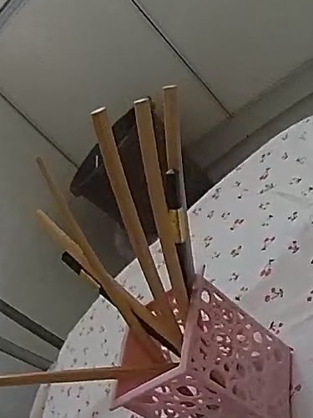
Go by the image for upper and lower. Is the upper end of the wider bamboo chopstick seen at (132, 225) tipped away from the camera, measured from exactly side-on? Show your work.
Ends: upper (99, 108); lower (176, 340)
Axis, lower to upper (right, down, forward): x=-0.31, y=-0.88, z=-0.36
Result: No.

